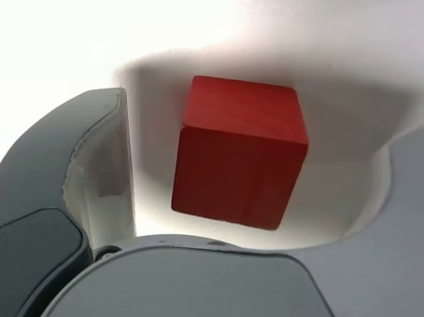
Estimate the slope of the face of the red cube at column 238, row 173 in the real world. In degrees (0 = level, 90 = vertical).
4°.

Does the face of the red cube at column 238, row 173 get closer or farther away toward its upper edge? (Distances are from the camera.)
Closer.

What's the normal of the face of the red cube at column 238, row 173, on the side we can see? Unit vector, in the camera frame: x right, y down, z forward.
(-0.05, 0.55, -0.84)

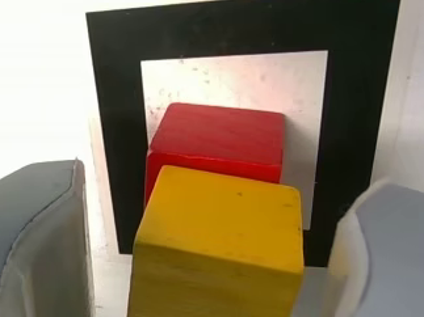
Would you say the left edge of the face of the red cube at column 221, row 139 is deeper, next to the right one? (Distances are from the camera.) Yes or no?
No.

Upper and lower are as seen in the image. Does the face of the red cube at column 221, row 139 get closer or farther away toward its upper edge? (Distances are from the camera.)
Farther away.

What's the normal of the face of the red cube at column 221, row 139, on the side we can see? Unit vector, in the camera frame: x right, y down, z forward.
(0.10, -0.87, -0.48)

